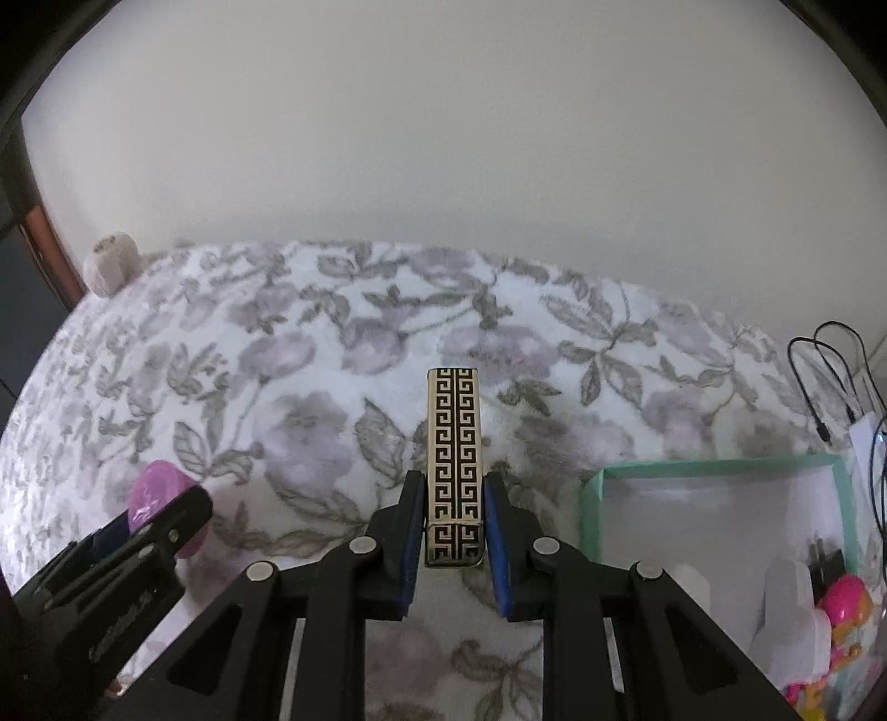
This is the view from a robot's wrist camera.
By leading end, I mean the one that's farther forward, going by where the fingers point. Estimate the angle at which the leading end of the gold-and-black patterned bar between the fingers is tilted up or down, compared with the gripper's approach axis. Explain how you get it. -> Ends: upper (453,367); lower (455,568)
Axis, lower to upper (right, down, forward): (0.00, -0.77, 0.64)
Fingers: (0.01, -0.17, 0.99)
Result: 40 degrees up
